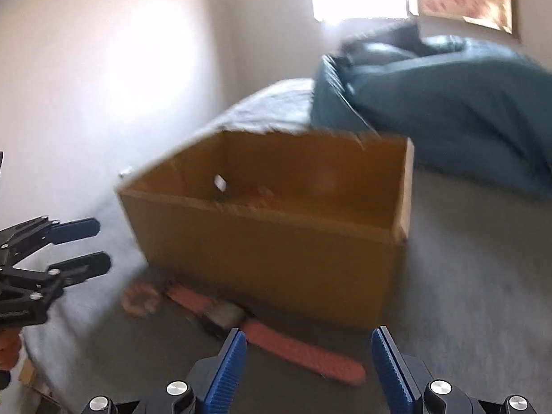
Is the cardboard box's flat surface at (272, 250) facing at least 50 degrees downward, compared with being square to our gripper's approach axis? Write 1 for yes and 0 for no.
0

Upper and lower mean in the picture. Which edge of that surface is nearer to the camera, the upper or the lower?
The upper edge

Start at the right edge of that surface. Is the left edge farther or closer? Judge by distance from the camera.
Farther

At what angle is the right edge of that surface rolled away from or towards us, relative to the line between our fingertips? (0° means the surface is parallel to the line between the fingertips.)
21 degrees towards us

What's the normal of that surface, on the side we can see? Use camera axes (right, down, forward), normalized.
(-0.45, 0.51, -0.73)

